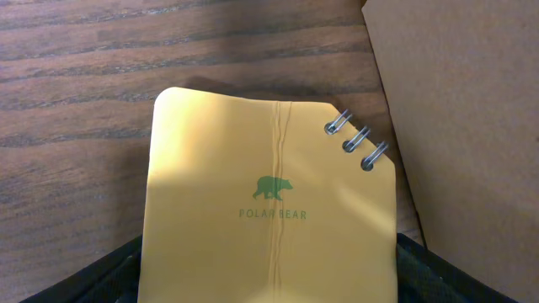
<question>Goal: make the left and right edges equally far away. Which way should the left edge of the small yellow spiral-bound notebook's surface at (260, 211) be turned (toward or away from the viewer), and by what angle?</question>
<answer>Turn it 2° away from the viewer</answer>
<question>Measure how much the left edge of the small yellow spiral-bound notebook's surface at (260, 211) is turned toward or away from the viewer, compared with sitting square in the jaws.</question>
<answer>4° toward</answer>
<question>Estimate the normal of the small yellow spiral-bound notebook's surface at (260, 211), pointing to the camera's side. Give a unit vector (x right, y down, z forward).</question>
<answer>(0.07, -0.19, -0.98)</answer>
